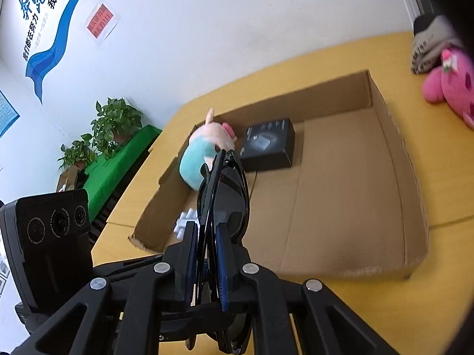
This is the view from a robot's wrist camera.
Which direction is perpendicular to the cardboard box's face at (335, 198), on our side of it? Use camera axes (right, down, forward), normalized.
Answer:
x=-0.47, y=-0.63, z=-0.62
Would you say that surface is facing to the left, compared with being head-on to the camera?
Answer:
Yes
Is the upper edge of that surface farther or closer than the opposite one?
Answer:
Farther
